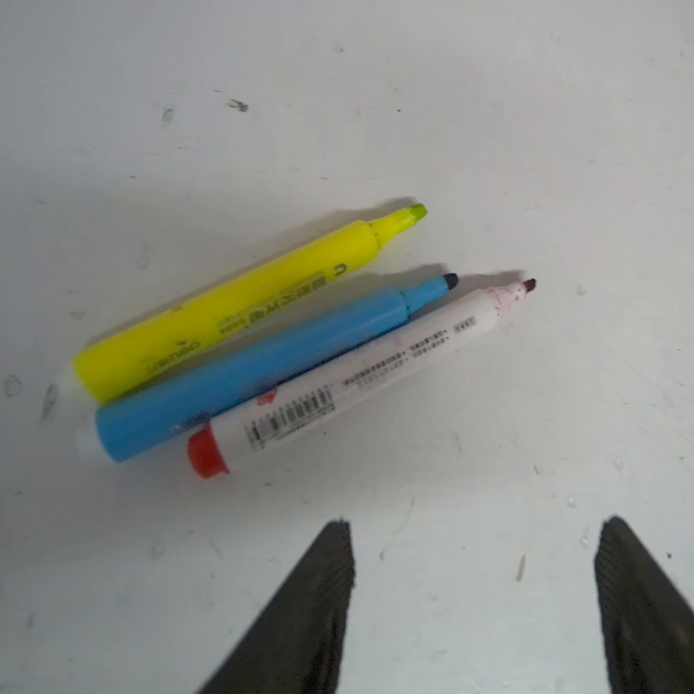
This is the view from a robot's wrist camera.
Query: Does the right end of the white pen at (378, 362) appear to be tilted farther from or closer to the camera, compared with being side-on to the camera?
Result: Farther
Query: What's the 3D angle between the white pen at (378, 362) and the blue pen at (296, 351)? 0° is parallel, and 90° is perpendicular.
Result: 1 degree
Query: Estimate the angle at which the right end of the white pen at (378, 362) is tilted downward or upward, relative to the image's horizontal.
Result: 27 degrees up
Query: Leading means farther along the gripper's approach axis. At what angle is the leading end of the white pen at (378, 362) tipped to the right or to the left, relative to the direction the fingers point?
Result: 56 degrees right
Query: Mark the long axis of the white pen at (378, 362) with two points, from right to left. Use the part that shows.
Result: (535, 281) and (190, 460)
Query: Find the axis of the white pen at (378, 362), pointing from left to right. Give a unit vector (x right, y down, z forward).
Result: [0.90, -0.40, 0.19]
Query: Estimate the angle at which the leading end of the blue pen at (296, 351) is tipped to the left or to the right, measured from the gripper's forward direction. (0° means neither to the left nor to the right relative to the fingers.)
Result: 57 degrees right
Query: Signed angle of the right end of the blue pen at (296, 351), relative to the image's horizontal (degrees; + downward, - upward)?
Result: -24
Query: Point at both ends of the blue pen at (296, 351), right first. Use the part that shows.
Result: (458, 279) and (79, 447)
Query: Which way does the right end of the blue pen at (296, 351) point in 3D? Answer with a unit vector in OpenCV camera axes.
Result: [0.91, -0.39, 0.17]
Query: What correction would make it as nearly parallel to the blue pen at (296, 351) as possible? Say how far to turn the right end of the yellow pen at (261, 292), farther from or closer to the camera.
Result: Turn it 2 degrees closer to the camera
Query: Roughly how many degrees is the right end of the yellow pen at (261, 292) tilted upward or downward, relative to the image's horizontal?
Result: 27 degrees up
